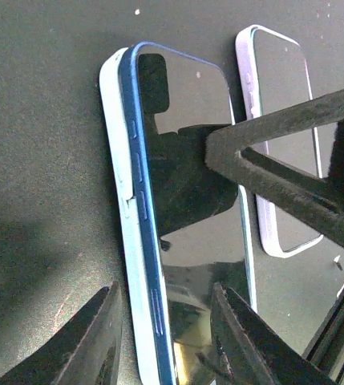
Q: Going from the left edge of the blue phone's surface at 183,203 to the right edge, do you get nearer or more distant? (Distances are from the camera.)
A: More distant
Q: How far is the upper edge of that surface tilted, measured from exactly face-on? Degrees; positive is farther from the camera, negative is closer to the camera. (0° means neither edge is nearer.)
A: 3
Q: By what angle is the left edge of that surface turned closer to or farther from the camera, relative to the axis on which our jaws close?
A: 48° closer
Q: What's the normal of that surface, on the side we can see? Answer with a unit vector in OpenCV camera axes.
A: x=0.75, y=-0.06, z=-0.66
